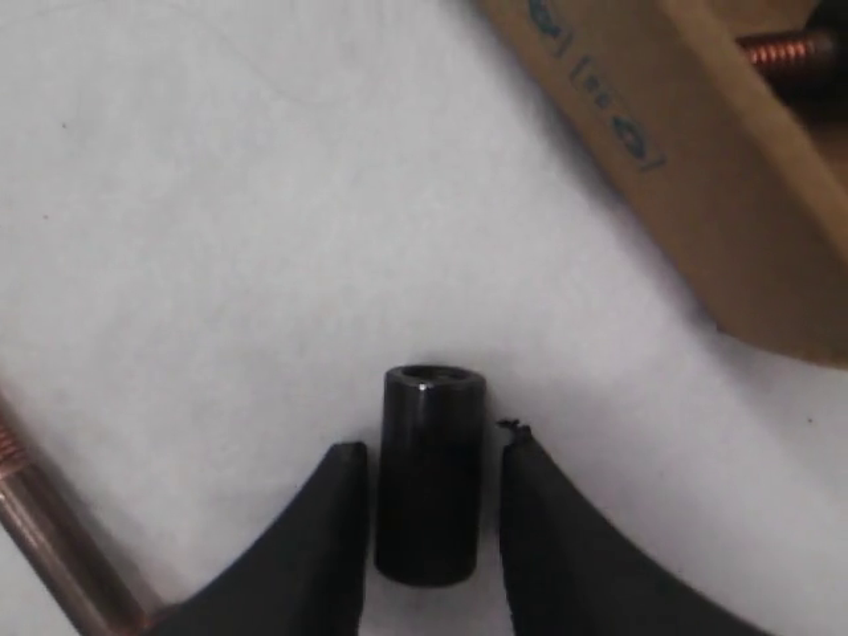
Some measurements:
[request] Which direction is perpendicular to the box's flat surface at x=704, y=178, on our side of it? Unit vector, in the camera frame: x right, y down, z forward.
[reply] (-0.81, 0.59, -0.04)
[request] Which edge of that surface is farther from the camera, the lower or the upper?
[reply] the lower edge
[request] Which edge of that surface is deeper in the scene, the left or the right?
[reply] the left edge
